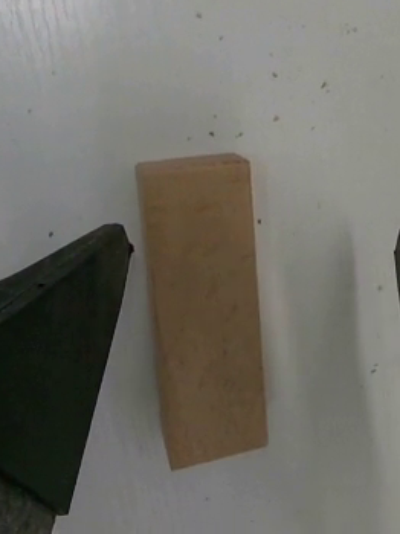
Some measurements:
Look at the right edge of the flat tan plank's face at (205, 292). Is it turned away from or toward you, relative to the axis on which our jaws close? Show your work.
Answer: Normal (right, down, forward): [0.21, 0.31, -0.93]
Line between the fingertips: [0.99, 0.02, -0.14]
Result: away
